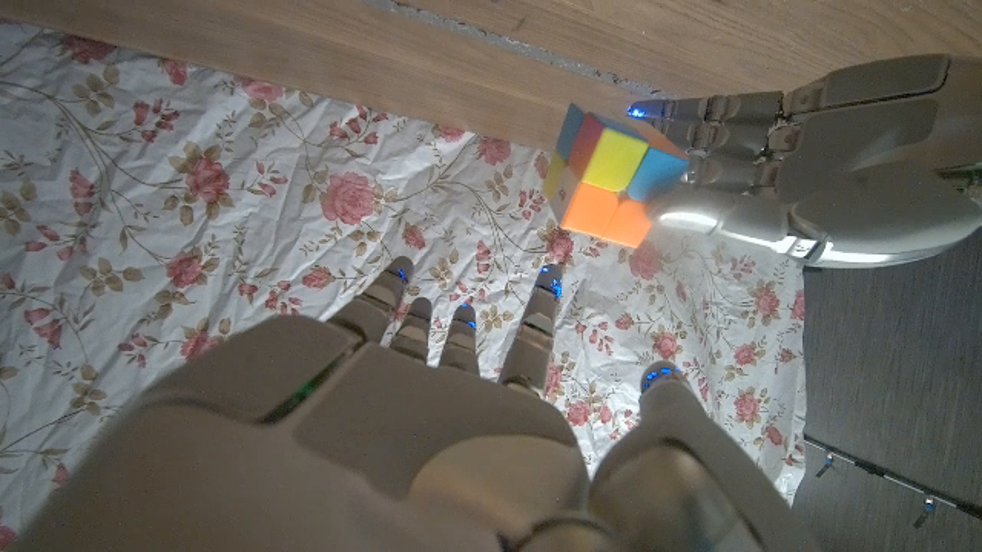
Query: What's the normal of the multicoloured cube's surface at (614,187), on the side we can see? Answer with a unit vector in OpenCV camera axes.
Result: x=-0.02, y=0.58, z=-0.81
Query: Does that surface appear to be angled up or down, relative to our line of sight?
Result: Down
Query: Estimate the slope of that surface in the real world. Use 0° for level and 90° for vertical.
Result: 56 degrees
